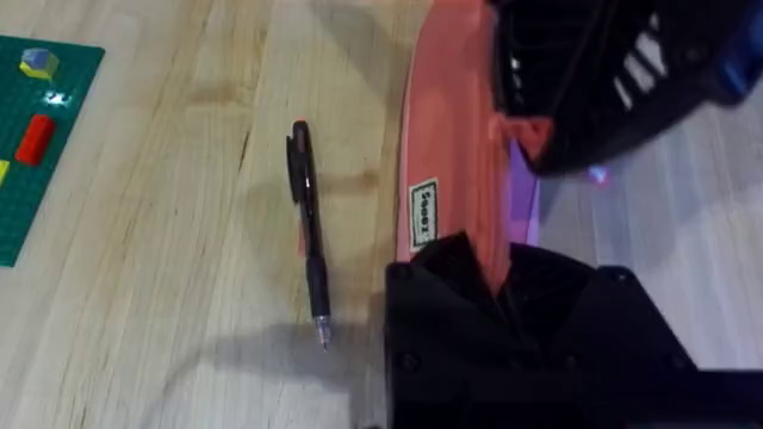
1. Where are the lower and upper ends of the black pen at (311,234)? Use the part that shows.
(327,349) and (295,121)
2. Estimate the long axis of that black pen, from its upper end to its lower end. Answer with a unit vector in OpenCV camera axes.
[0.19, 0.92, -0.35]
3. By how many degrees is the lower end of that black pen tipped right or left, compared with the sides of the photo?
right by 8 deg
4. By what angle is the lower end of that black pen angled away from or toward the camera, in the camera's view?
toward by 21 deg
